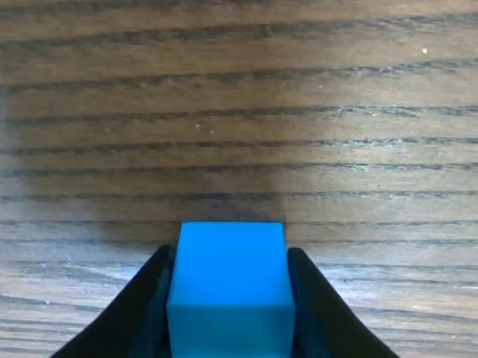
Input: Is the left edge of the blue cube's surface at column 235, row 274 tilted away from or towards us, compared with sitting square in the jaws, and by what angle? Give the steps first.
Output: Normal (right, down, forward): x=0.03, y=-0.84, z=-0.55
Line between the fingertips: x=1.00, y=0.02, z=0.02
Result: 0°
